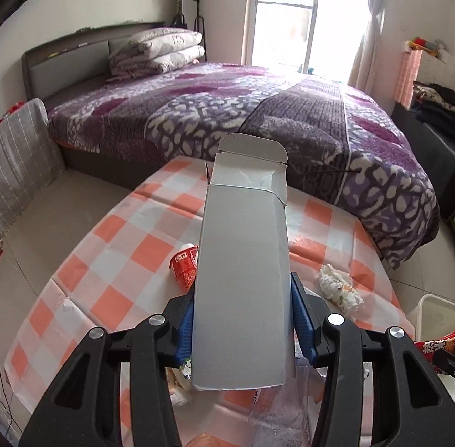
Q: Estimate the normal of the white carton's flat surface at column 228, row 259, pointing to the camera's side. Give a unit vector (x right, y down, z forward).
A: [-0.01, -0.56, -0.83]
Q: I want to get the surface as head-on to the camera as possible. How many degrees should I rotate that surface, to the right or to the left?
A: 0 degrees
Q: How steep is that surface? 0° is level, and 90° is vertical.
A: 6 degrees
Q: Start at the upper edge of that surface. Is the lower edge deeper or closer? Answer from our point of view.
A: closer
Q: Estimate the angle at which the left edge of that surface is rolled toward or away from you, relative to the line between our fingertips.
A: 3 degrees toward
